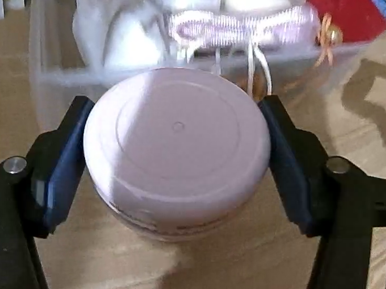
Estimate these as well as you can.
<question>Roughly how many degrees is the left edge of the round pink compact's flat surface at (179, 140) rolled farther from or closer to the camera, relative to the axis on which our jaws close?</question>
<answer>2° closer to the camera</answer>
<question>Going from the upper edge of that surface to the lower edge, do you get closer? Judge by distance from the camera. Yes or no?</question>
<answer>yes</answer>
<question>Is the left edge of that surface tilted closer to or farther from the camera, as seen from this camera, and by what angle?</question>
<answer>3° closer to the camera</answer>
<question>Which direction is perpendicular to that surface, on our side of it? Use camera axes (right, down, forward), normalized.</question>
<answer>x=0.08, y=-0.48, z=-0.87</answer>
